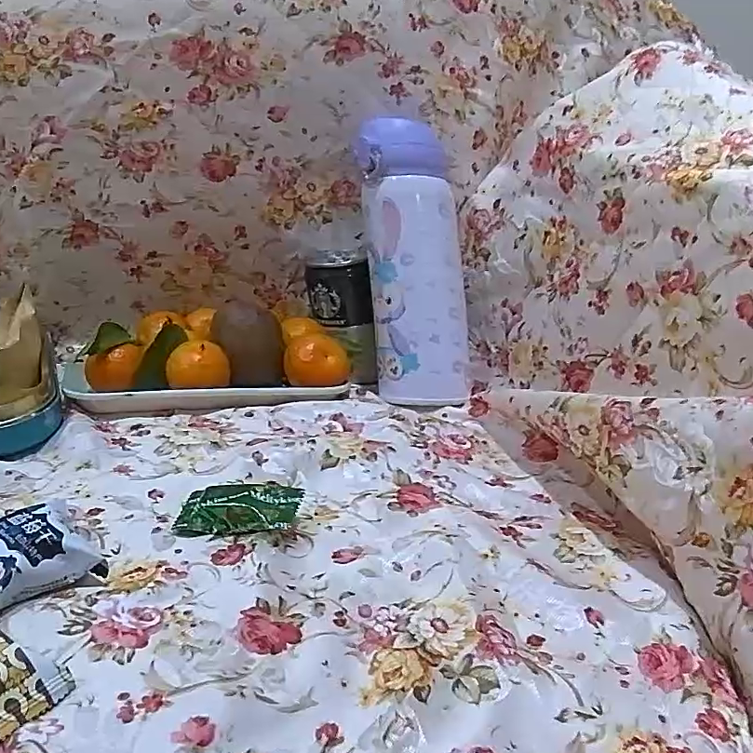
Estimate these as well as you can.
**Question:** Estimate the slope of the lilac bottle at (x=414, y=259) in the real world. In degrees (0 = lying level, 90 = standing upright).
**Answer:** 73°

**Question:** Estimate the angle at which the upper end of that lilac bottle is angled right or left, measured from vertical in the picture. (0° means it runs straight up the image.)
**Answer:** 6° left

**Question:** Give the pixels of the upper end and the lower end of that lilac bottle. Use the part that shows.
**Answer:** (x=395, y=116) and (x=423, y=405)

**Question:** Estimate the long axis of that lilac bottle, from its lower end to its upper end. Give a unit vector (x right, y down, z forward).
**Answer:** (-0.02, -1.00, -0.07)

